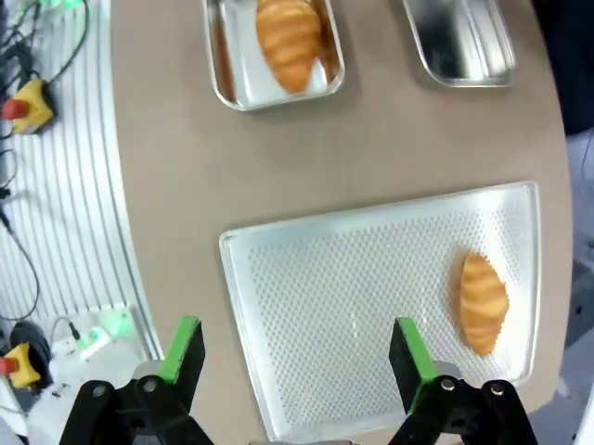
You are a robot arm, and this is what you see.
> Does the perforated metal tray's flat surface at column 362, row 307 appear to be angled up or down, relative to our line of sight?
down
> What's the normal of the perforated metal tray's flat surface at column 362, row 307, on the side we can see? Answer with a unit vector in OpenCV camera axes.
[0.01, 0.11, -0.99]
